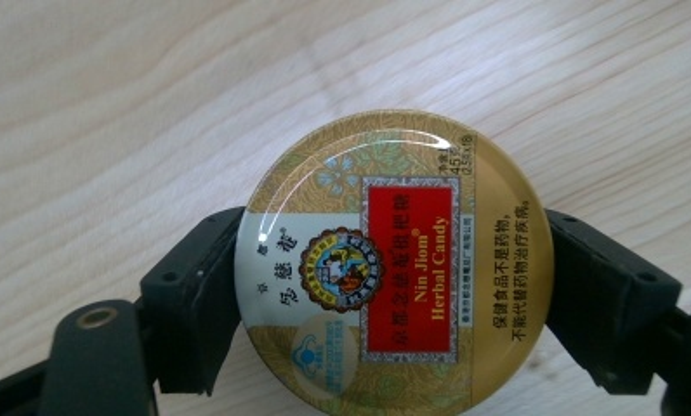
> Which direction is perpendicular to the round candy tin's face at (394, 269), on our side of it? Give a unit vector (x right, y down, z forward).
x=-0.04, y=0.03, z=-1.00
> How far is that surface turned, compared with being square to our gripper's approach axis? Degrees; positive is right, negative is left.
-2
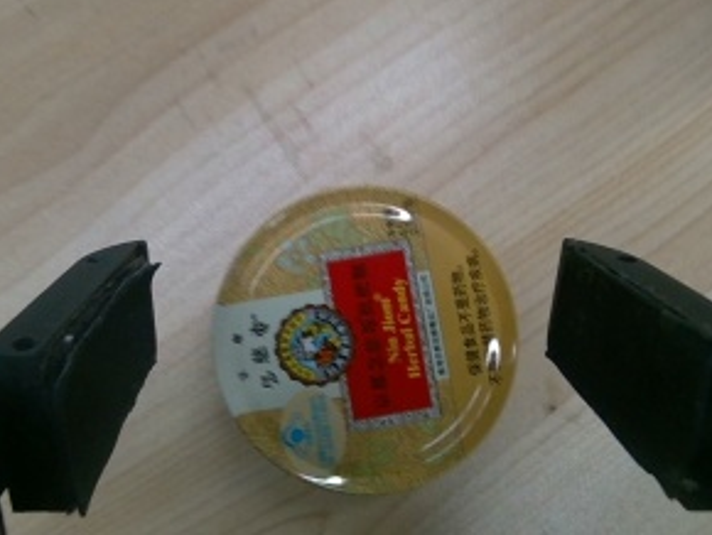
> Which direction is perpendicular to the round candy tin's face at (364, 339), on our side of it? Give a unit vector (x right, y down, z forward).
x=0.07, y=-0.03, z=-1.00
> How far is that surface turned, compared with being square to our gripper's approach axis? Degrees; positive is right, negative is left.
-2
